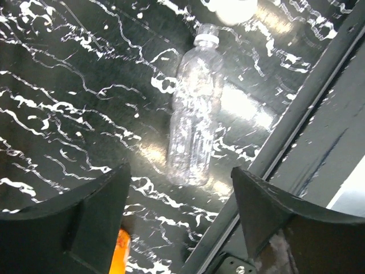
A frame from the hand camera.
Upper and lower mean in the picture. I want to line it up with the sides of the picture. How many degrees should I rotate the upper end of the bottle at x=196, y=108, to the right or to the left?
Turn it 8° left.
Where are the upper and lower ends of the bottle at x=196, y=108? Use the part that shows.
x=207, y=23 and x=186, y=186
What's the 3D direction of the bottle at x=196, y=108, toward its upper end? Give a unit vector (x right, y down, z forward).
x=0.13, y=-0.99, z=0.01
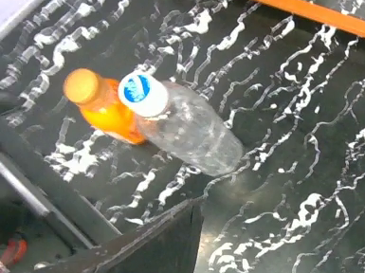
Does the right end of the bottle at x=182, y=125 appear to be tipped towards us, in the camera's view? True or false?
False.
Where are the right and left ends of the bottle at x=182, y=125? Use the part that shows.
x=235, y=167 and x=123, y=77
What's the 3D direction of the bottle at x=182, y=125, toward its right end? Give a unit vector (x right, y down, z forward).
x=0.50, y=0.39, z=0.77
